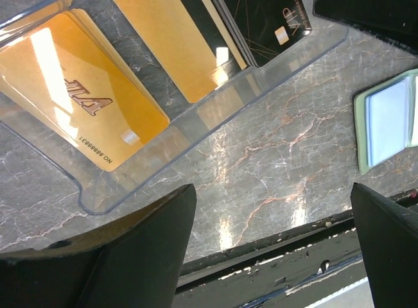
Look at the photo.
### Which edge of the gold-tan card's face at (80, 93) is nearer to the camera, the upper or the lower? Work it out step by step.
Normal (right, down, forward): x=0.26, y=0.38, z=-0.89
Result: upper

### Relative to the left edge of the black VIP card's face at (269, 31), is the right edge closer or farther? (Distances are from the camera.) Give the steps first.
Normal (right, down, forward): x=0.26, y=0.39, z=-0.88
Result: farther

